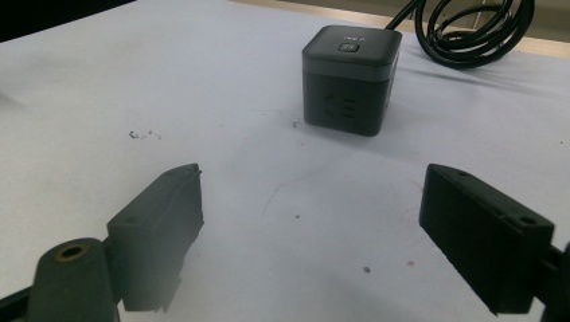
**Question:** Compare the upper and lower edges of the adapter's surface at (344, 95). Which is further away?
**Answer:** lower

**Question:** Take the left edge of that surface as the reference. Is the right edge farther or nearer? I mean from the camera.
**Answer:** nearer

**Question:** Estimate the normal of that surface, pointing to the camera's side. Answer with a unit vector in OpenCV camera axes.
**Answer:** x=-0.39, y=0.65, z=-0.65

